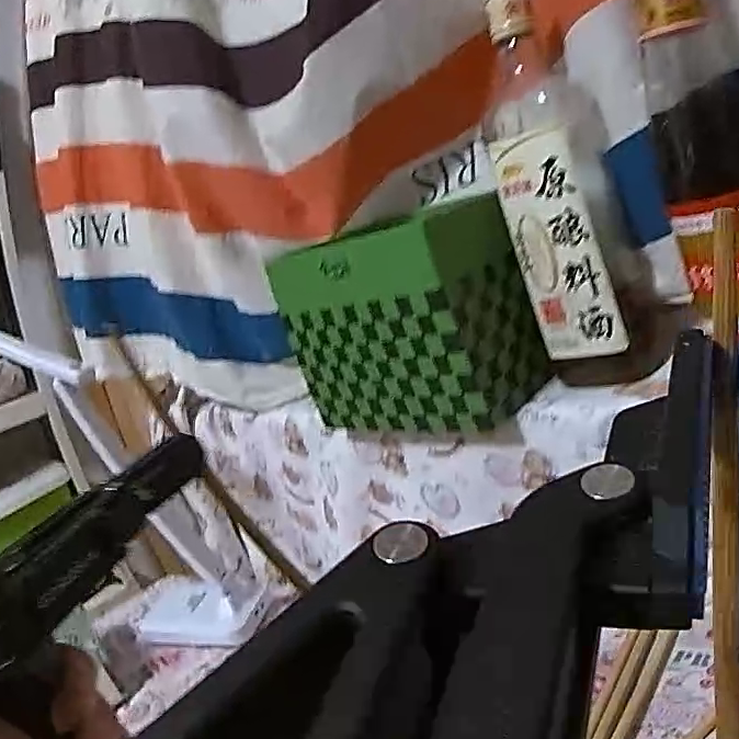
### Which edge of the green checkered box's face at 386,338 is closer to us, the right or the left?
right

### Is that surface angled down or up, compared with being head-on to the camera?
down

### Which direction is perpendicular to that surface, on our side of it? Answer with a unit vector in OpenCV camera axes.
(-0.67, 0.42, -0.61)

